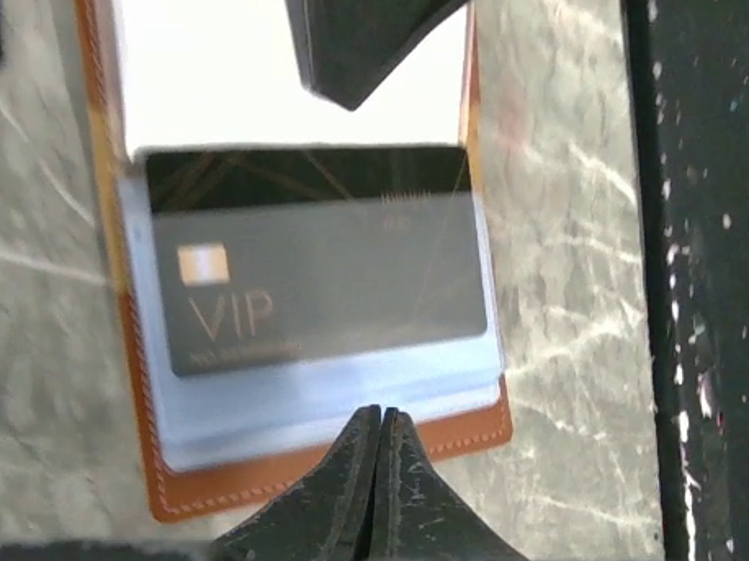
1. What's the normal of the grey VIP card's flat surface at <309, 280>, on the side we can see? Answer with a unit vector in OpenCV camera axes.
x=0.37, y=-0.05, z=-0.93
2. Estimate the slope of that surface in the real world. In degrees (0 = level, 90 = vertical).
2°
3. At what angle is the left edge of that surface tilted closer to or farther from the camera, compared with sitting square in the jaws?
closer by 25°
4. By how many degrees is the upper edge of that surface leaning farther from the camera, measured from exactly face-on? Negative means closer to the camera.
3
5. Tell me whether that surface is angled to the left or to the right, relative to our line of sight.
right
